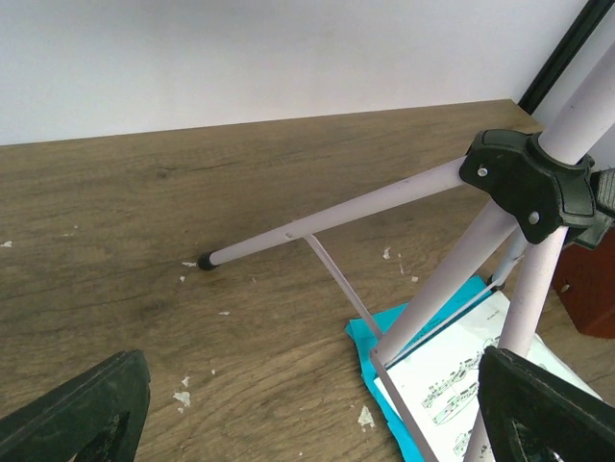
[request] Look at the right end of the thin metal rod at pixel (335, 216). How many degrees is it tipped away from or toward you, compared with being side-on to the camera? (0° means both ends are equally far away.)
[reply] 46° toward
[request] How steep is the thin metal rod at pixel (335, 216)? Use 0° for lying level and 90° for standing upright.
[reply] 52°
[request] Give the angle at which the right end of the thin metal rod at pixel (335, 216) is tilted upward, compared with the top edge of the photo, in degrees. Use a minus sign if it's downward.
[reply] 20
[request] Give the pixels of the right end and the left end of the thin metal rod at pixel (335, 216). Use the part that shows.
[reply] (467, 169) and (209, 260)
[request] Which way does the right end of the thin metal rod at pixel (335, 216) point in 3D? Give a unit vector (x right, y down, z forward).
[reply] (0.67, -0.23, -0.71)
